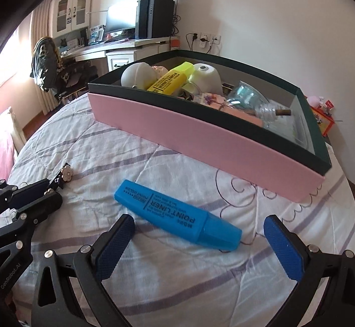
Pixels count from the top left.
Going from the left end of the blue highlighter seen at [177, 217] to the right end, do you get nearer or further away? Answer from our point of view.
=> Nearer.
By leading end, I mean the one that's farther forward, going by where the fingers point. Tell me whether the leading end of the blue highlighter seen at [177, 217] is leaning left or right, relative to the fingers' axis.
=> Left.
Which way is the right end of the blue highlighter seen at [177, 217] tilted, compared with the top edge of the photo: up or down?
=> Down.
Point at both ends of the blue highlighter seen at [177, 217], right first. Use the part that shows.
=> [239, 241] and [117, 187]
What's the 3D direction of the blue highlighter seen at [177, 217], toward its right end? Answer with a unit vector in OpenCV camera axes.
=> x=0.89, y=0.33, z=-0.31
